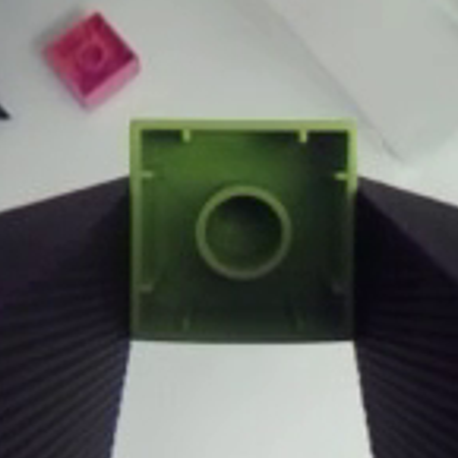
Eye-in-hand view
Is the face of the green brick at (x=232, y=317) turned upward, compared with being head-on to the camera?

No

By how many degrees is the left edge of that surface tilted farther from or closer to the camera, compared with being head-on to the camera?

Farther by 2°

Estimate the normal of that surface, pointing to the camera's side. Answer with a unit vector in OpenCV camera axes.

(-0.04, 0.15, -0.99)

